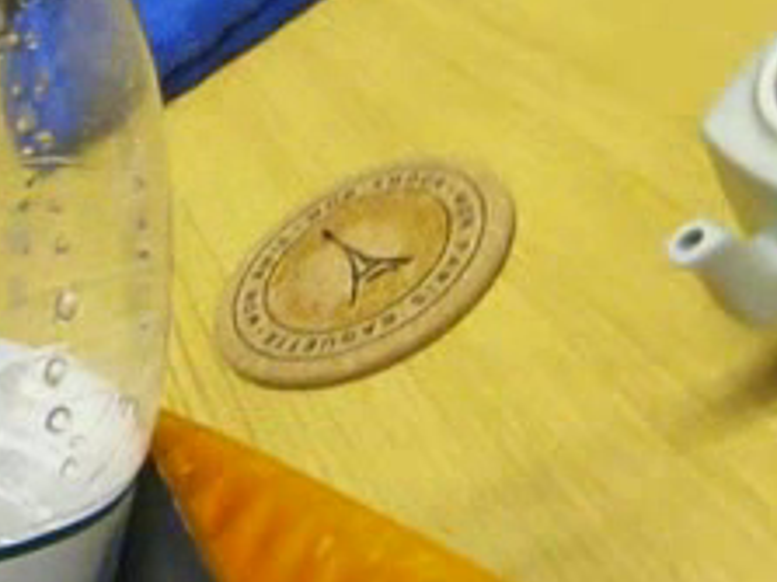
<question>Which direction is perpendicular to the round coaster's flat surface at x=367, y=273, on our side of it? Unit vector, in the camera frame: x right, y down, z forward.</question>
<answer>[-0.43, -0.68, -0.60]</answer>
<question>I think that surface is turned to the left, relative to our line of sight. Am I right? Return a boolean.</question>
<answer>true</answer>
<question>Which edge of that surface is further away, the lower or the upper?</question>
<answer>upper</answer>
